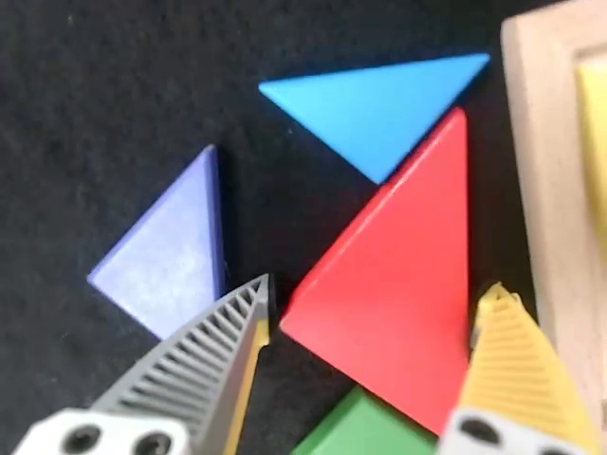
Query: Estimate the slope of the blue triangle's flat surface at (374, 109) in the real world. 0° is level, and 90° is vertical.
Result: 2 degrees.
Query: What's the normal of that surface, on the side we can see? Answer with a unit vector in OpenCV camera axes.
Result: (-0.05, 0.32, -0.94)
